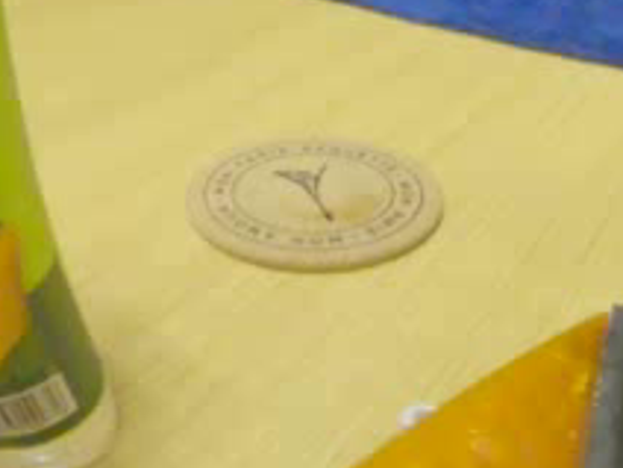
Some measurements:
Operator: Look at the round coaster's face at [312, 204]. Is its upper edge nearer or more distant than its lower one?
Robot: More distant.
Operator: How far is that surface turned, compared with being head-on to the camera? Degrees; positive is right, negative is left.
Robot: -5
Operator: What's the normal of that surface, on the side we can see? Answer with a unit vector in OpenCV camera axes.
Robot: (-0.05, -0.83, -0.56)
